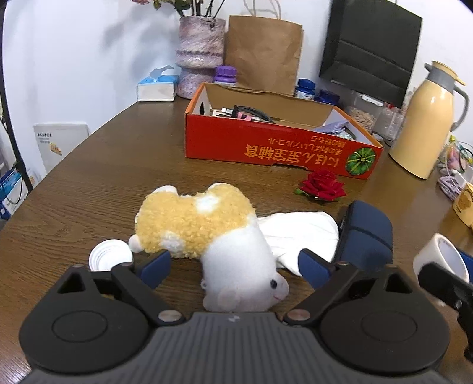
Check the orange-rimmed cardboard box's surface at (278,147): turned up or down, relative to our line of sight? down
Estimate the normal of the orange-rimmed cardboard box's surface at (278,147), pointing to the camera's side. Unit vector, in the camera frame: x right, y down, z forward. [0.03, 0.67, -0.74]
